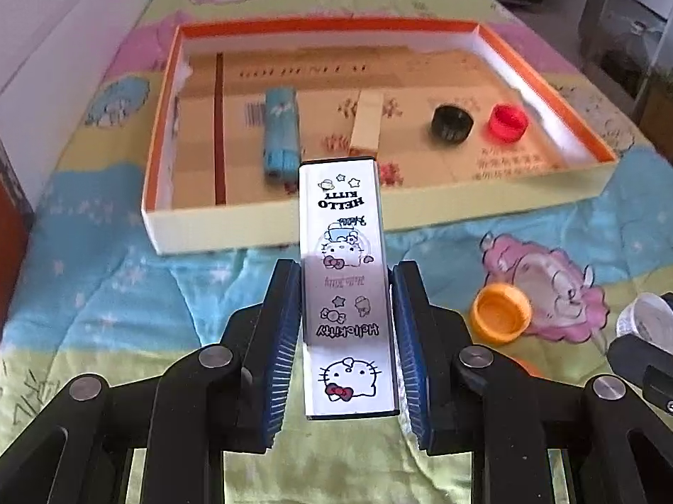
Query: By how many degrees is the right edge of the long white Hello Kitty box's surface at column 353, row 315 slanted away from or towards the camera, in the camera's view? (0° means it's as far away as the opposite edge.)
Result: Towards by 3 deg
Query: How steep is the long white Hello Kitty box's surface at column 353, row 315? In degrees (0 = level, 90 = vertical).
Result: 25 deg
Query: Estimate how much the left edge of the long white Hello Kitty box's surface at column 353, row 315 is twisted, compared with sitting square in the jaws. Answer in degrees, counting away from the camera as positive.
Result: 5
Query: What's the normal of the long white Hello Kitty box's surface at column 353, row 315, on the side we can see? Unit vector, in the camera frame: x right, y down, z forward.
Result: (-0.09, -0.26, -0.96)
